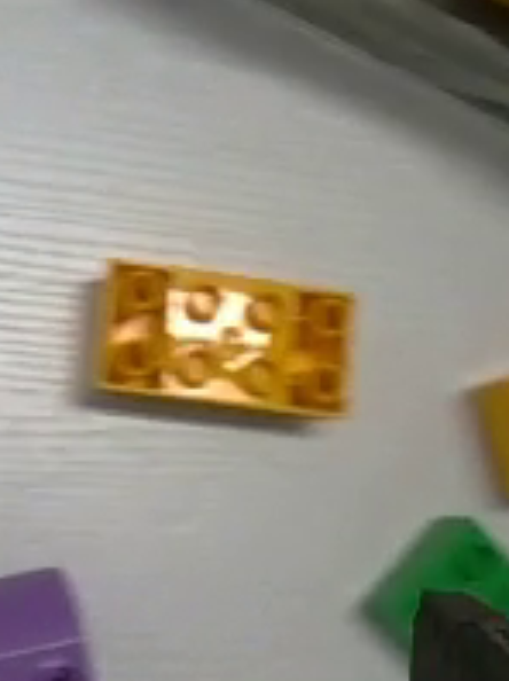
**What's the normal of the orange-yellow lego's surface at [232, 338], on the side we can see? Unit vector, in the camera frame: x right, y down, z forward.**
(0.33, -0.13, -0.93)

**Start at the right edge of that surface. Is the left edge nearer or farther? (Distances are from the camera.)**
Nearer

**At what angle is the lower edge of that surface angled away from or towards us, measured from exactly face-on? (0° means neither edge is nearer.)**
Towards by 8°

